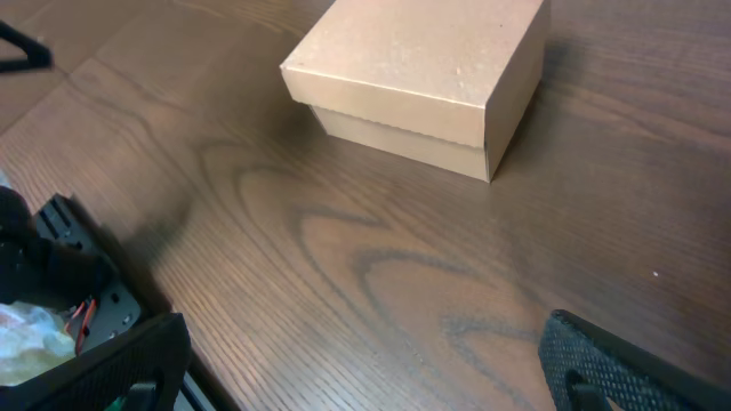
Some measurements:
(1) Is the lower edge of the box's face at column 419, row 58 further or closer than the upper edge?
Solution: closer
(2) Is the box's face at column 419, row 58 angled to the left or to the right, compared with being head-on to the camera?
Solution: to the left
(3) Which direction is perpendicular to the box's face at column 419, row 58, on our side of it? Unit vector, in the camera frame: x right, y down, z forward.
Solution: x=-0.30, y=-0.49, z=-0.82
